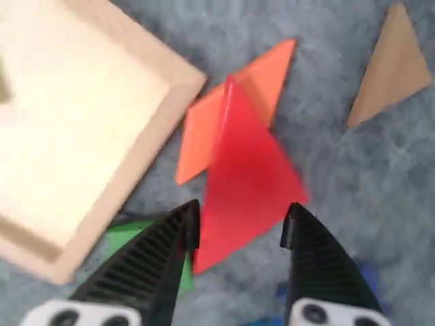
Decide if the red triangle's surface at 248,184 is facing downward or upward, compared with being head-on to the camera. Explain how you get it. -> Normal (right, down, forward): [0.22, 0.40, -0.89]
Result: down
